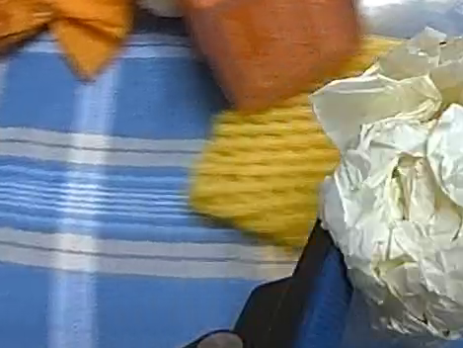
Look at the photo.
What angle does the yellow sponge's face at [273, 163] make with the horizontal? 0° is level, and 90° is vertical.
6°
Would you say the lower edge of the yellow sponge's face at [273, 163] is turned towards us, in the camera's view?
yes
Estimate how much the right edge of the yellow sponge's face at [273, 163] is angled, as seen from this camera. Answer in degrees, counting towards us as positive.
3
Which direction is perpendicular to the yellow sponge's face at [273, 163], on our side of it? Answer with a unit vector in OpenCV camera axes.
x=-0.11, y=-0.55, z=-0.83
